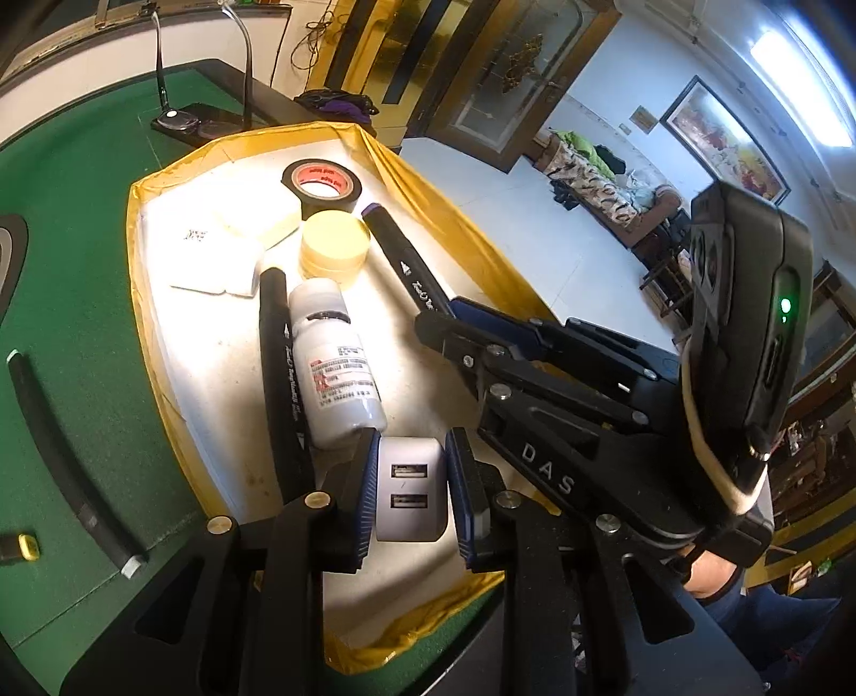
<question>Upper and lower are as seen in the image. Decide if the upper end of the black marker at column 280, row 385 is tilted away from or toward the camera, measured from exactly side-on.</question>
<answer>Away</answer>
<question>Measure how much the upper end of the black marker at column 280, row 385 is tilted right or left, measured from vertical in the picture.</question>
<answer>Left by 7°</answer>
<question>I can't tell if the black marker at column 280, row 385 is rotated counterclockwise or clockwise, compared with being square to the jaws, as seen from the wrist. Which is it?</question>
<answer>Counterclockwise</answer>
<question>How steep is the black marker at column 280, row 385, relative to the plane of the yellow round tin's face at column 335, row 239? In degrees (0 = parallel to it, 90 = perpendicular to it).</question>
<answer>3°</answer>
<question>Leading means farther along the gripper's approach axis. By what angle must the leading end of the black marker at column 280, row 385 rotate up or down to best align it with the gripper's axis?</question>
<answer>Turn it down by 52°</answer>
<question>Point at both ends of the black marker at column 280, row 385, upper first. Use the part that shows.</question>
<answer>column 271, row 268 and column 301, row 501</answer>
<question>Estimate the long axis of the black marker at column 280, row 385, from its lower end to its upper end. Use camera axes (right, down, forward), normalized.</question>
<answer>(-0.28, -0.88, 0.38)</answer>
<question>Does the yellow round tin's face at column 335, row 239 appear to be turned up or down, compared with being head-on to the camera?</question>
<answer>Up</answer>
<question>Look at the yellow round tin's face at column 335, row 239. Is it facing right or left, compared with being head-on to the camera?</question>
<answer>Right</answer>
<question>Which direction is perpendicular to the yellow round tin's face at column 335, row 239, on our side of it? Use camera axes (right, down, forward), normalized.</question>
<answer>(0.41, -0.42, -0.81)</answer>
